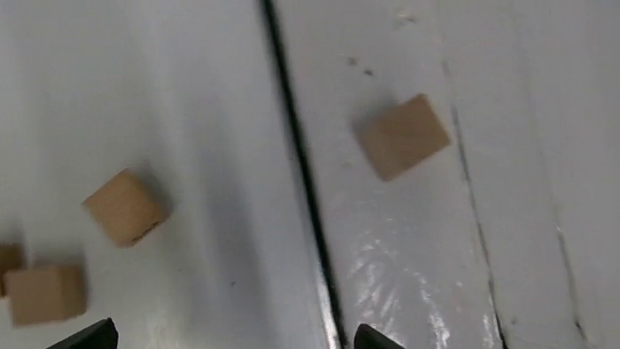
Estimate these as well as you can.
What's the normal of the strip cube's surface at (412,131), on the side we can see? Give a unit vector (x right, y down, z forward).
x=0.12, y=-0.16, z=-0.98
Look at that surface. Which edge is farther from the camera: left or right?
the right edge
